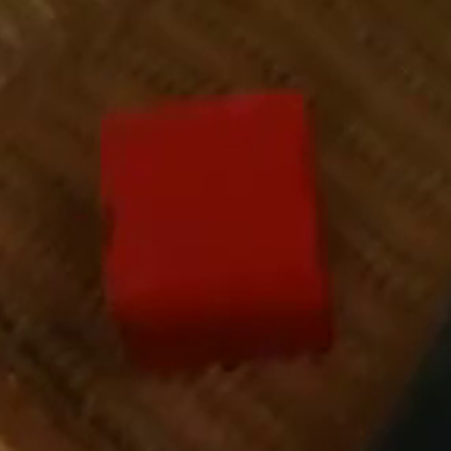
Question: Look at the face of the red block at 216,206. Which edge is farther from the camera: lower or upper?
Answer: upper

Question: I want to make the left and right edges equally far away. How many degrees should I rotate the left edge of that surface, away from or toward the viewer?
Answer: turn it 9° toward the viewer

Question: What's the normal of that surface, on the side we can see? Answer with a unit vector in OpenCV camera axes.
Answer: (-0.13, -0.43, -0.89)

